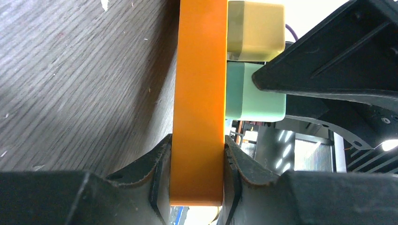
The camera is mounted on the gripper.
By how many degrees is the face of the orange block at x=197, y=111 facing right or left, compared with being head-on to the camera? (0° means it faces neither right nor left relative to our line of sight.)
2° right
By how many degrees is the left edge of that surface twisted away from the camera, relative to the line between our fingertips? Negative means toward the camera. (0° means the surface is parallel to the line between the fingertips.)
-3
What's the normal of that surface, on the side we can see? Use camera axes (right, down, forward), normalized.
(0.05, -0.13, -0.99)
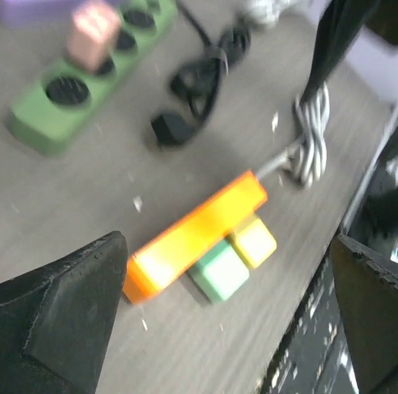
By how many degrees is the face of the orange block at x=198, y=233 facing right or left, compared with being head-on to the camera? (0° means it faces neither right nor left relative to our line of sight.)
29° right
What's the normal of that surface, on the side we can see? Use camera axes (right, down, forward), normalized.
(0.46, -0.36, -0.81)
